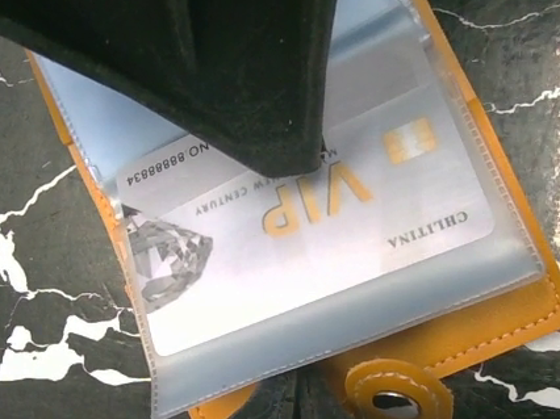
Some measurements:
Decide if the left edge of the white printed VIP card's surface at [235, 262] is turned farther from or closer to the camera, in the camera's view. farther
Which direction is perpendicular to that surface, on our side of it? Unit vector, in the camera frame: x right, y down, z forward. x=-0.38, y=-0.19, z=-0.91
